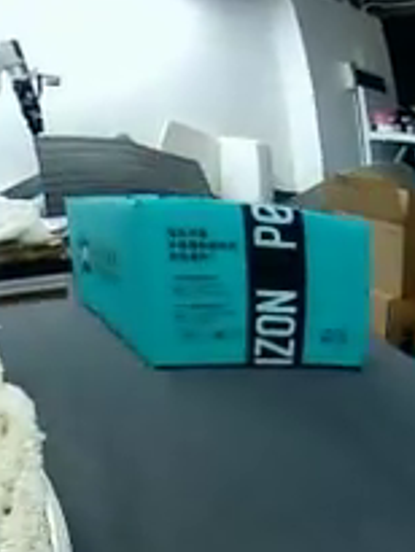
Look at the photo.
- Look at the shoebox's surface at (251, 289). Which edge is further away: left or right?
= The right edge
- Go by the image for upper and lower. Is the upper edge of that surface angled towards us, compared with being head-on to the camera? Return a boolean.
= True
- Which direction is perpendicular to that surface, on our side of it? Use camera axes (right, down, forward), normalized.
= x=0.38, y=0.15, z=-0.91
